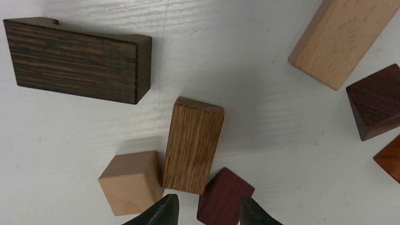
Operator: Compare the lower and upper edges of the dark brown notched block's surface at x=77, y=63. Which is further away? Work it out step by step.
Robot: Normal (right, down, forward): (-0.07, 0.31, -0.95)
Result: lower
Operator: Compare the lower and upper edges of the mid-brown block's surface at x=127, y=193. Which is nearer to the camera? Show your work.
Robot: Normal (right, down, forward): (-0.07, 0.31, -0.95)
Result: upper
